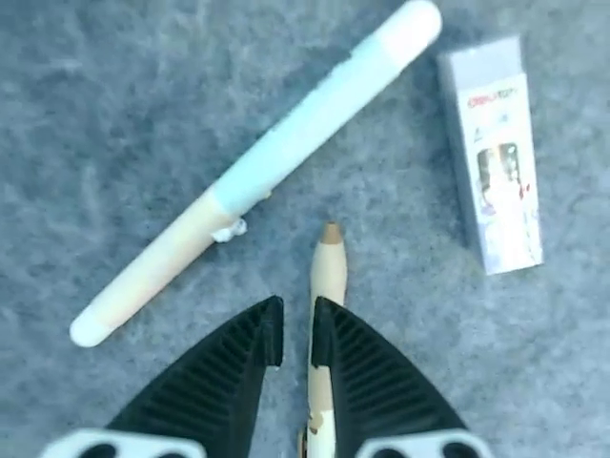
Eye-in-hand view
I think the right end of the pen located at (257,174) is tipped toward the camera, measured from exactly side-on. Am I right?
yes
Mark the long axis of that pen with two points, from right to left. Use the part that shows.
(435,5) and (76,343)
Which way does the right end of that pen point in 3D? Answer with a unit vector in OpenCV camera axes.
x=0.73, y=-0.62, z=-0.29
